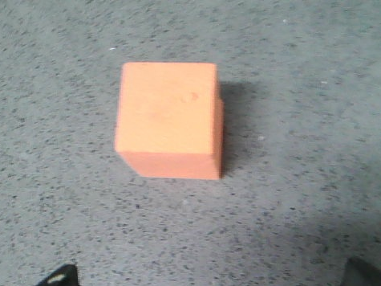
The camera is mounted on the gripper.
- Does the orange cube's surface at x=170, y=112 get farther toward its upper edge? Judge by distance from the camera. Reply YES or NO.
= YES
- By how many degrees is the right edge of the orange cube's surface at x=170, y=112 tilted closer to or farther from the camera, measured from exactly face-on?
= 11° closer to the camera.
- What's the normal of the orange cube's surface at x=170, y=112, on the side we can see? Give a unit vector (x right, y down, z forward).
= x=-0.13, y=-0.32, z=-0.94
